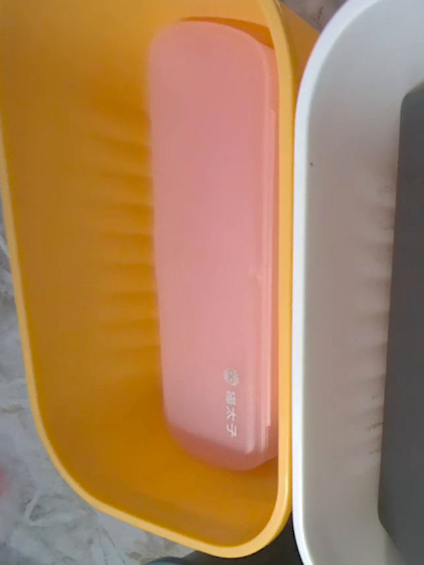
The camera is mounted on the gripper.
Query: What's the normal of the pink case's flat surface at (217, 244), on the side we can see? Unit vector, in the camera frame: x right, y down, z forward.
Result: x=-0.78, y=0.07, z=-0.62
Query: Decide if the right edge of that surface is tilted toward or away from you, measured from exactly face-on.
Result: Toward me
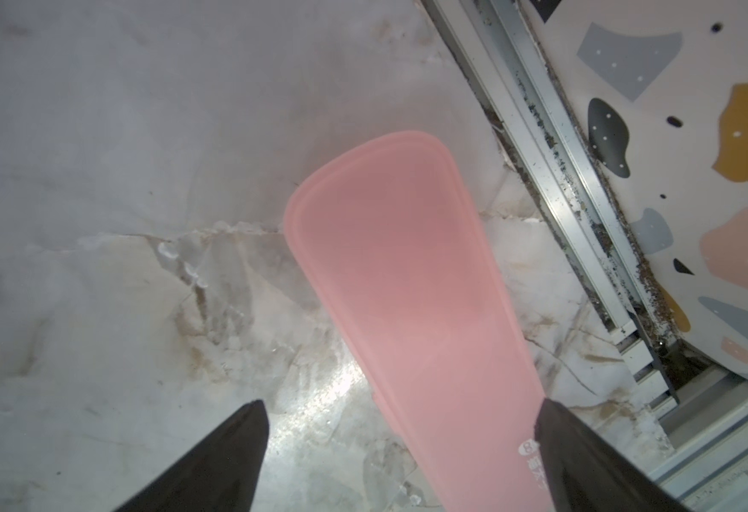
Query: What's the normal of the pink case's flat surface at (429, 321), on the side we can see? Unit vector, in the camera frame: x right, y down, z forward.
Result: x=-0.03, y=0.28, z=-0.96
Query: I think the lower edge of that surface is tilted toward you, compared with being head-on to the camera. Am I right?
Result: No
